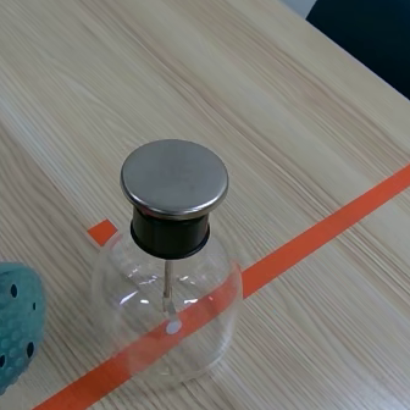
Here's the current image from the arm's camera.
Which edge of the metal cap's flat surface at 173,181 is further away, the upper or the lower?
Upper
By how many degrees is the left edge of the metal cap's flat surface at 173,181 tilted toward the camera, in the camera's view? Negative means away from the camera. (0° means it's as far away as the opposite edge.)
1
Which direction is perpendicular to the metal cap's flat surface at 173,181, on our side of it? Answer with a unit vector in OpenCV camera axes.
[0.06, -0.66, -0.75]
